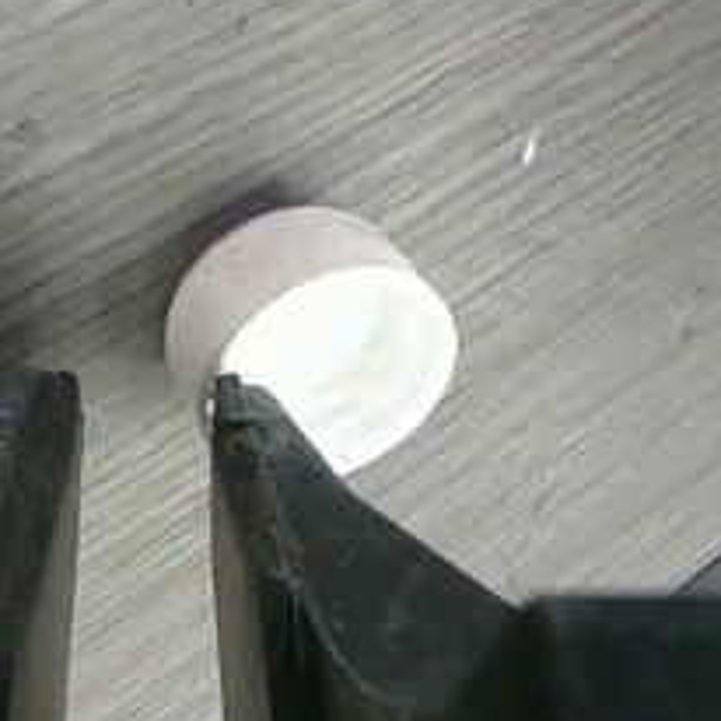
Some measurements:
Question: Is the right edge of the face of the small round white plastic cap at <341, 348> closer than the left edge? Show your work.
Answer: Normal (right, down, forward): (0.50, 0.53, -0.69)
Result: no

